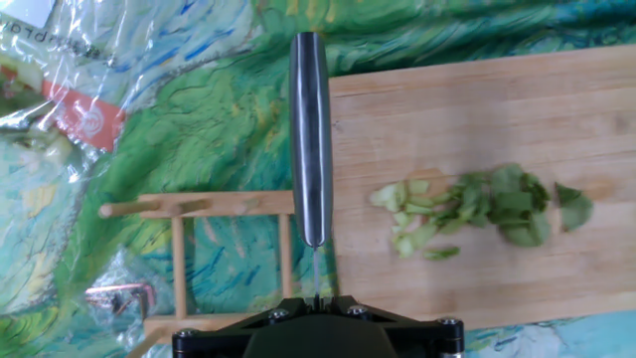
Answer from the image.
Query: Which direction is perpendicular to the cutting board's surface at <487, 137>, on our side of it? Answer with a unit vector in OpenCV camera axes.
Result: x=0.02, y=0.01, z=-1.00
